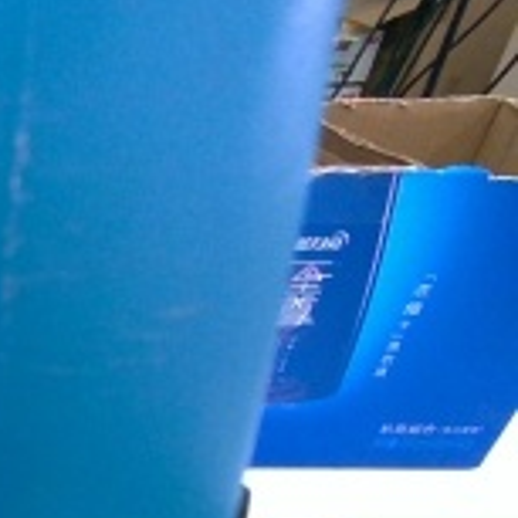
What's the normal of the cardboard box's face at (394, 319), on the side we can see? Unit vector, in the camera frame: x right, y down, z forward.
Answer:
x=0.39, y=0.47, z=-0.80
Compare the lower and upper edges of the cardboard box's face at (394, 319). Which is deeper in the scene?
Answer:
lower
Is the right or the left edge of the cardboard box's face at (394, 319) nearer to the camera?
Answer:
left
